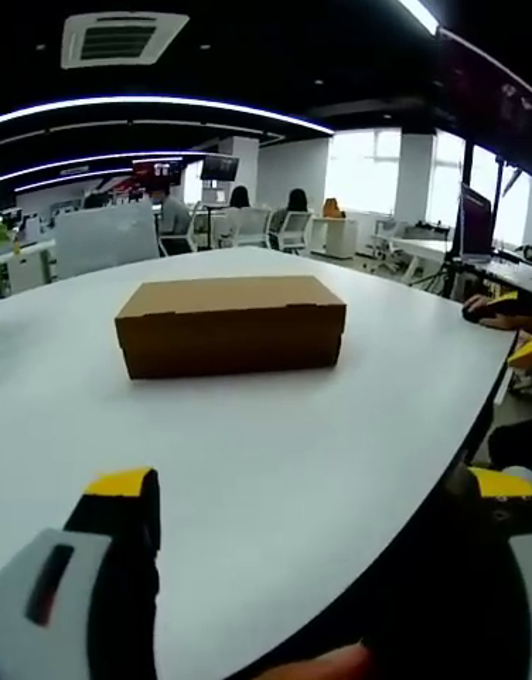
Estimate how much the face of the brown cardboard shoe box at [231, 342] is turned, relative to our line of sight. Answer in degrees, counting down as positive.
28
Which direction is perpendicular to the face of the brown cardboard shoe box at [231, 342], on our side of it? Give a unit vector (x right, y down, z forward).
x=0.15, y=0.46, z=-0.88
